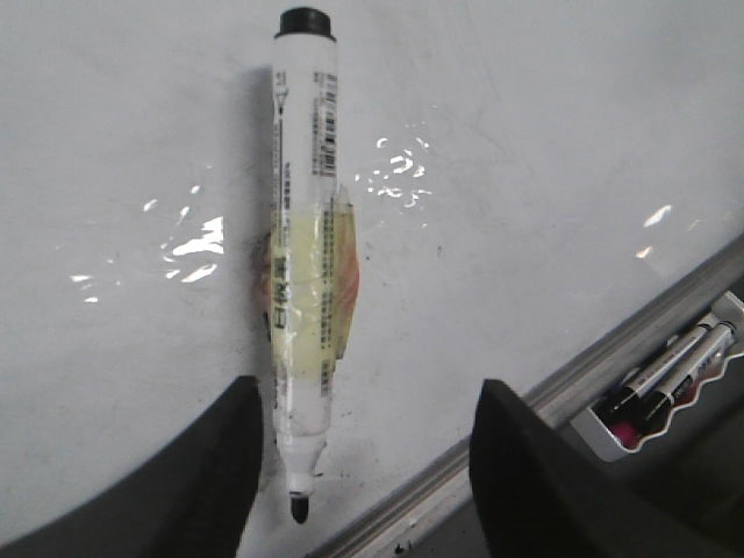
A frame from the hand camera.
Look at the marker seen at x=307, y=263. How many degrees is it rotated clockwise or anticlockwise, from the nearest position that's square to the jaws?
clockwise by 1 degree
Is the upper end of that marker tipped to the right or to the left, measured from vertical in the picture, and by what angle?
right by 2 degrees
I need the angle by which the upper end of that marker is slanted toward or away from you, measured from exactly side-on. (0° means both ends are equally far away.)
toward by 11 degrees
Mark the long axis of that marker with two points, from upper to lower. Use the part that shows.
x=316, y=9 and x=296, y=522
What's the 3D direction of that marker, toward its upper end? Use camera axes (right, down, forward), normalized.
(0.05, -0.98, -0.18)
